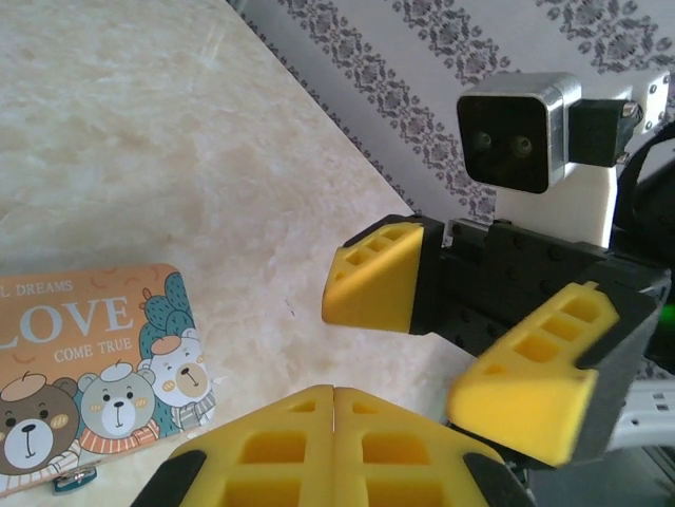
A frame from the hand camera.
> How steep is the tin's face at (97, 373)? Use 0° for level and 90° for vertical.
0 degrees.
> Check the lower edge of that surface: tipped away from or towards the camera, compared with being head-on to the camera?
Towards.
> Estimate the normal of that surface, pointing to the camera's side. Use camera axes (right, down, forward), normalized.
[0.53, -0.49, -0.69]
